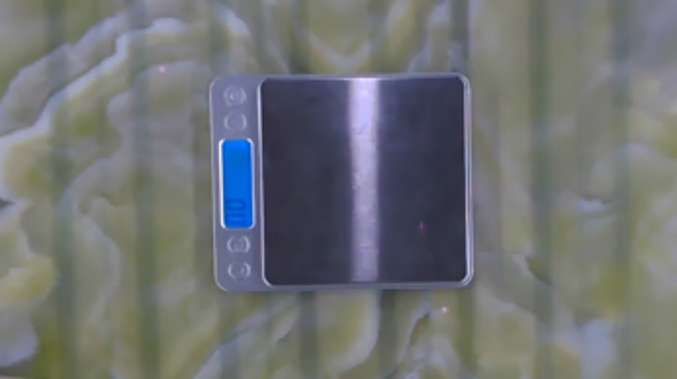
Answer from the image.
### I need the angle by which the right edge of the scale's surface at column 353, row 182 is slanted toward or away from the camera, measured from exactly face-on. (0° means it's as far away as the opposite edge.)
Toward the camera by 3°

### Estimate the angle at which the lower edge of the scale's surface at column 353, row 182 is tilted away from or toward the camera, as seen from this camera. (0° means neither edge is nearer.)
Toward the camera by 7°

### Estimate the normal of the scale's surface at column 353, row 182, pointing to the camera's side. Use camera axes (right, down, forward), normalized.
x=-0.06, y=-0.12, z=-0.99

